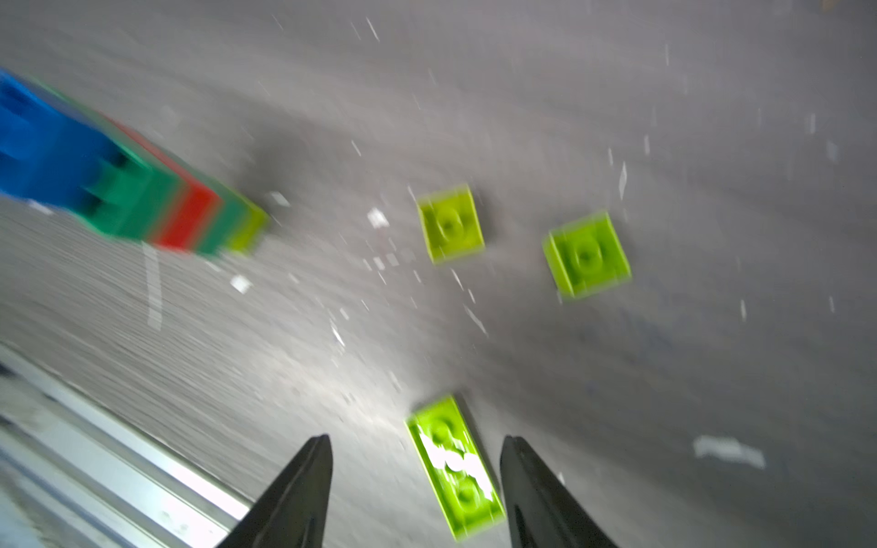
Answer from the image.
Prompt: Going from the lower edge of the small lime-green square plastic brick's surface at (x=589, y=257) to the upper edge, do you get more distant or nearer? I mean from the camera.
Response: more distant

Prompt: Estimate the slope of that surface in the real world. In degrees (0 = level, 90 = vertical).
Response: 9°

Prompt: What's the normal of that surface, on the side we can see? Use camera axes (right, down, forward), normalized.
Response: [-0.25, -0.09, -0.96]

